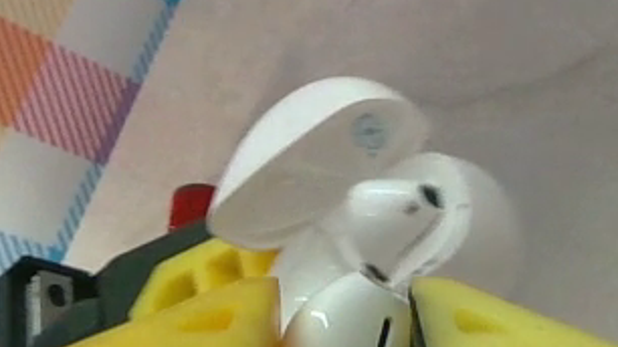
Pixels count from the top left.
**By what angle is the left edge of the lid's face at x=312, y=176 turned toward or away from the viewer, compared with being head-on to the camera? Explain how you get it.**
Normal (right, down, forward): x=0.05, y=0.72, z=-0.69
Result: 4° toward

